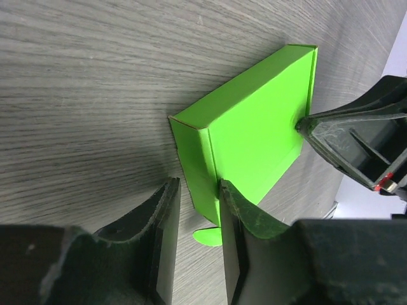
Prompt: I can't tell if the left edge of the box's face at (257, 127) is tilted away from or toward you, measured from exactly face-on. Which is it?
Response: toward me

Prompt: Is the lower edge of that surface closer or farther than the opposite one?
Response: farther

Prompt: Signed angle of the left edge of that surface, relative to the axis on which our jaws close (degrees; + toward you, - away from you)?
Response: 47

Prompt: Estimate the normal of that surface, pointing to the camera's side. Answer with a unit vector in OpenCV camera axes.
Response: [0.73, 0.34, -0.59]

